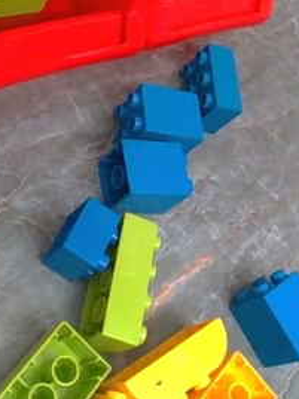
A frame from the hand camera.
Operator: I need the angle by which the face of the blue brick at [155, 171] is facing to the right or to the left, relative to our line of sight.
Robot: to the right by 32°
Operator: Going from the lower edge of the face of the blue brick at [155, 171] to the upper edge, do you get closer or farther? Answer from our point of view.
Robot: farther
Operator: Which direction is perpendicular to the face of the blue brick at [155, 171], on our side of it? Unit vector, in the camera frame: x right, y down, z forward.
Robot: x=0.47, y=-0.36, z=-0.80
